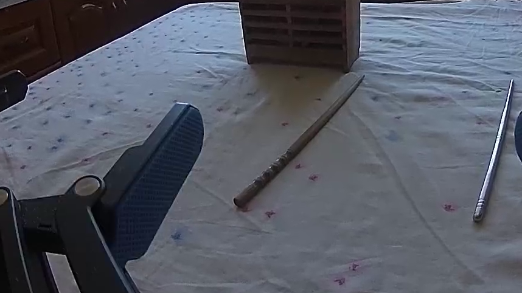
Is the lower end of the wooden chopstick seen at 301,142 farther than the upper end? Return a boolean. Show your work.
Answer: Ends: lower 236,206; upper 364,75
Axis, upper to lower (right, down, forward): (-0.57, 0.52, -0.64)
Result: false
